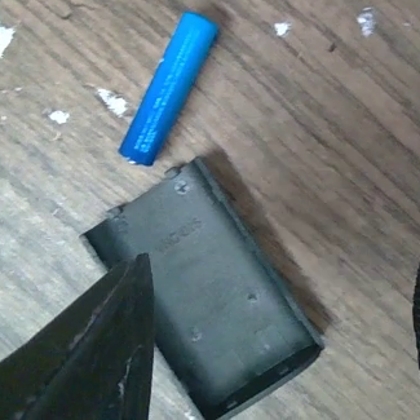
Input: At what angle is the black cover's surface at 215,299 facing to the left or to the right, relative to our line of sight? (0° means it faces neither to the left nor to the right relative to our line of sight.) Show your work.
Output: Normal (right, down, forward): (-0.19, 0.18, -0.97)
Result: to the left by 11 degrees
